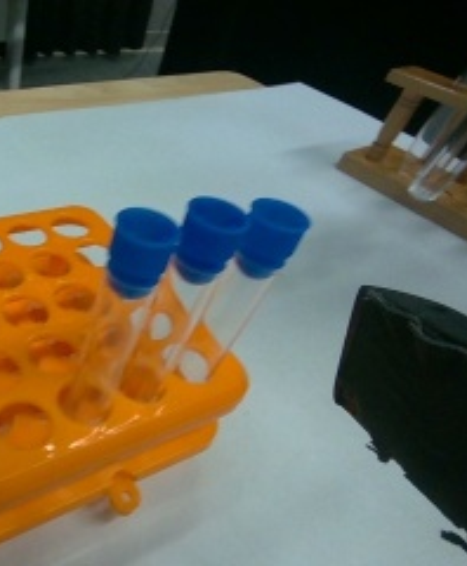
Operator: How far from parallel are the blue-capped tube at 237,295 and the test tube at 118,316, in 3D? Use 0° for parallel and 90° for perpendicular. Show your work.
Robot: Ends: lower 187,380; upper 290,205
Axis, upper to lower (right, down, forward): [-0.37, 0.71, 0.60]
Other ends: upper 154,211; lower 82,422
Other axis, lower to upper: [0.36, -0.74, -0.57]
Result: 2°
